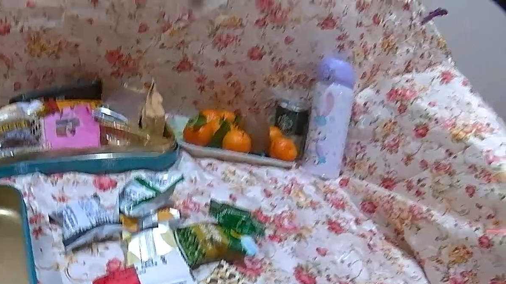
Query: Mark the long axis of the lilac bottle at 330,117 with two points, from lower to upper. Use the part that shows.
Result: 319,176 and 338,58
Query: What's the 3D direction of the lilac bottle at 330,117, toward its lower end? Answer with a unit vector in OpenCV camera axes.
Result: (-0.16, 0.98, 0.09)
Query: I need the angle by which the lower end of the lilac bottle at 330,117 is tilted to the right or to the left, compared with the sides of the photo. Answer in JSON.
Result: {"direction": "left", "degrees": 9}
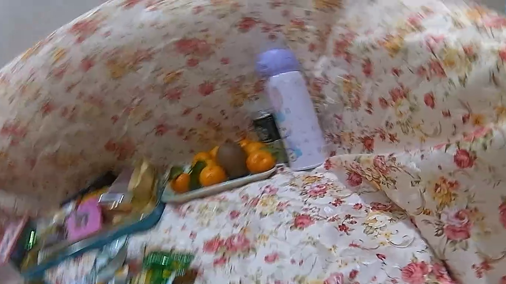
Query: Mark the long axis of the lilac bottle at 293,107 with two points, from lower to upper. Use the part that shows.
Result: 312,167 and 271,49
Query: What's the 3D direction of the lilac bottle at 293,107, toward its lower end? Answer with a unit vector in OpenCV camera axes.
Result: (0.32, 0.95, 0.02)
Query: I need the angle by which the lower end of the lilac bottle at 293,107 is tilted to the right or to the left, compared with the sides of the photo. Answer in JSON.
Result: {"direction": "right", "degrees": 19}
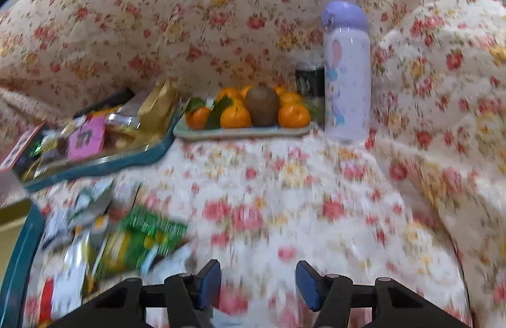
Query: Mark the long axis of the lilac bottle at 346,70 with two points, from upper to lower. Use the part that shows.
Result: 340,1 and 346,141
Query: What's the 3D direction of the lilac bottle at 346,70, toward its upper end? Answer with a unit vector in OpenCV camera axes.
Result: (-0.09, -0.94, -0.33)
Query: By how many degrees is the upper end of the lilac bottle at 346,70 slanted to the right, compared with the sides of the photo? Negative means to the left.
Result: -3
